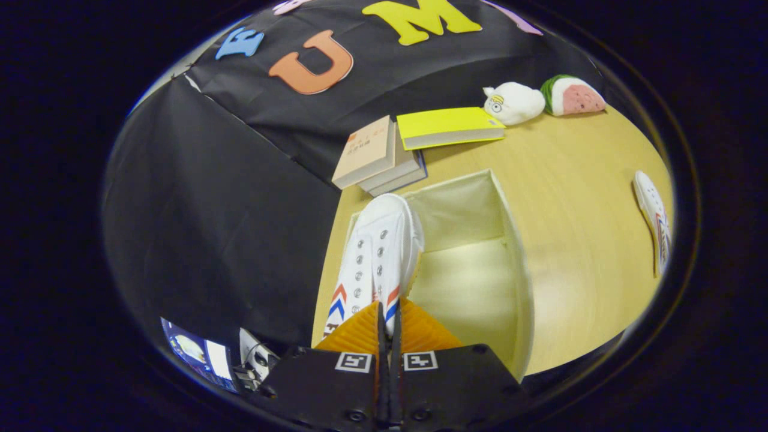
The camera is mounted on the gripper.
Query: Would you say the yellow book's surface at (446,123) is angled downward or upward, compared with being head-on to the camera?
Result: upward
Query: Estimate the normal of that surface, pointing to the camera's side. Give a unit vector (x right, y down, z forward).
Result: [-0.24, -0.53, -0.81]
